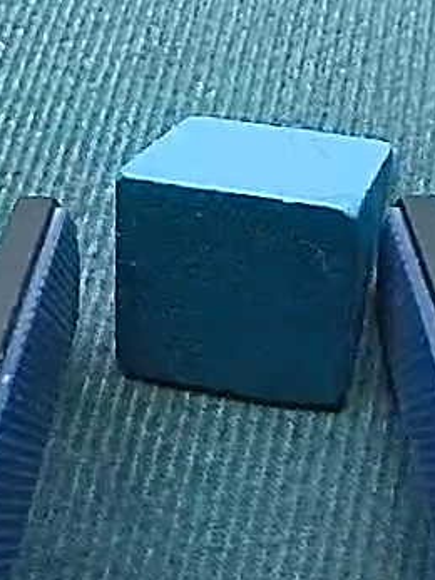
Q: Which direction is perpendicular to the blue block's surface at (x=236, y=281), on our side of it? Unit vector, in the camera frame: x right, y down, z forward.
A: x=-0.28, y=0.46, z=-0.85
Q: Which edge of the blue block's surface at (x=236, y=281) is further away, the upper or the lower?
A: lower
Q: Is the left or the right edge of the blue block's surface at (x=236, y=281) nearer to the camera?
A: right
